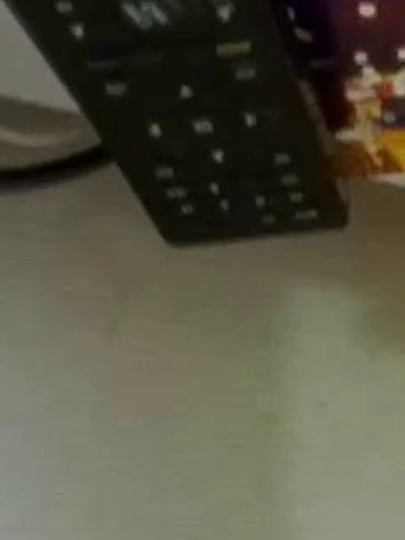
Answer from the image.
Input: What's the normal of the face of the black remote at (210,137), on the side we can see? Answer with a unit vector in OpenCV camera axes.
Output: [-0.03, 0.84, -0.55]
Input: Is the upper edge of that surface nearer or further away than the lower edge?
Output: Nearer.
